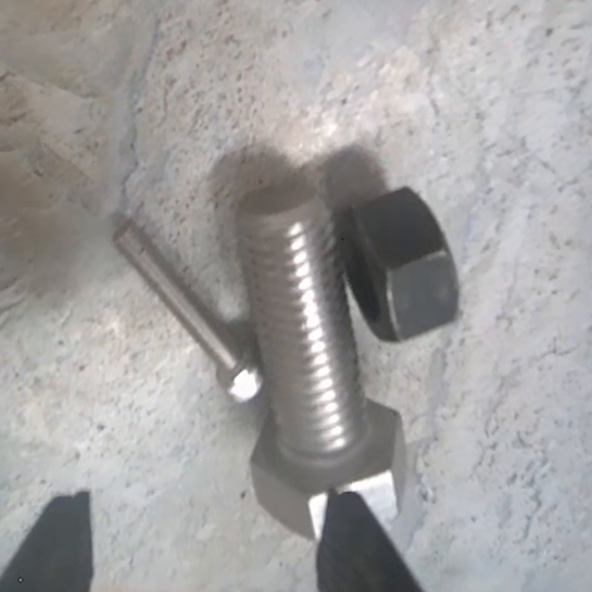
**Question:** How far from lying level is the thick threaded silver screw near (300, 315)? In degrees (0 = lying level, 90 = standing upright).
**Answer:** 6°.

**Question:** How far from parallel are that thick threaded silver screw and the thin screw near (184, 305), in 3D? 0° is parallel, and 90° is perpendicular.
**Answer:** 26°.

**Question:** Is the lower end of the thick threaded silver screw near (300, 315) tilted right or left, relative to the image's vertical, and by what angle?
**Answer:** Right by 11°.

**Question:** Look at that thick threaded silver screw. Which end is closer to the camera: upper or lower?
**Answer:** Upper.

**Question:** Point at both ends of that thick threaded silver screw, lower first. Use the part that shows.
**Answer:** (327, 460) and (275, 183)

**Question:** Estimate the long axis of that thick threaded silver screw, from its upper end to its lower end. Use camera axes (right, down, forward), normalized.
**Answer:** x=0.17, y=0.87, z=0.45

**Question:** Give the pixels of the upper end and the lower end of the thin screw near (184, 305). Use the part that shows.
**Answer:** (112, 221) and (259, 392)

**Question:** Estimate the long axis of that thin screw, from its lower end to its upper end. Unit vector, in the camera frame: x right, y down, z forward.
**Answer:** x=-0.57, y=-0.65, z=-0.50

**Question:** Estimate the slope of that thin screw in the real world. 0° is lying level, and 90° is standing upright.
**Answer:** 5°.

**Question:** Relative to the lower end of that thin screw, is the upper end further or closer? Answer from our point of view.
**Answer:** Closer.

